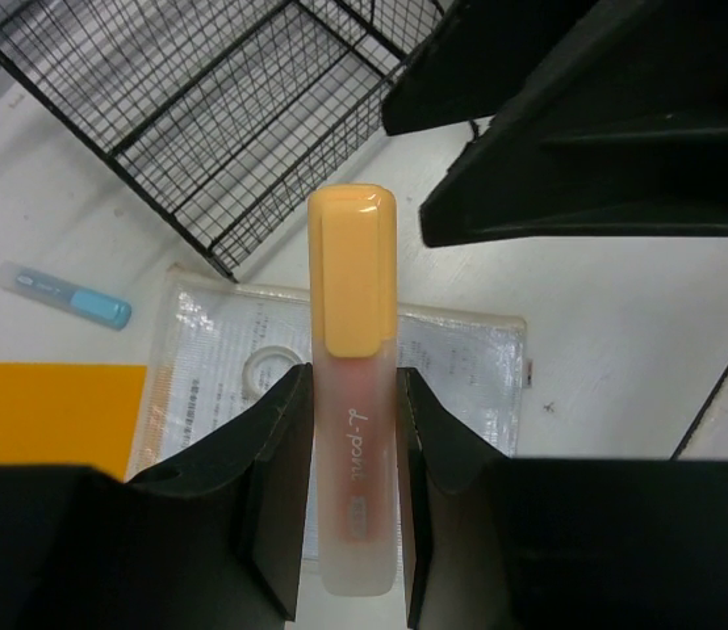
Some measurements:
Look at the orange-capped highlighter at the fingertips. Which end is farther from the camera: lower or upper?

The lower end.

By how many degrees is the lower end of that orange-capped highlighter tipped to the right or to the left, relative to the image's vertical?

To the right by 1 deg.

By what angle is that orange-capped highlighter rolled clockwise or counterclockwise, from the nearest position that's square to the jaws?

0 deg.

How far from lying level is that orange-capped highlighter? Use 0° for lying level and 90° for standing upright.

18 deg.

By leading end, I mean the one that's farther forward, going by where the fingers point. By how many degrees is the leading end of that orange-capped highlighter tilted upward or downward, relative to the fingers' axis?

Upward by 49 deg.

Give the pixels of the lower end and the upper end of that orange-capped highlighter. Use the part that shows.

(355, 596) and (351, 185)

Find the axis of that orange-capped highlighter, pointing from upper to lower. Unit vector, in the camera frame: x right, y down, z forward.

[0.01, 0.99, 0.15]

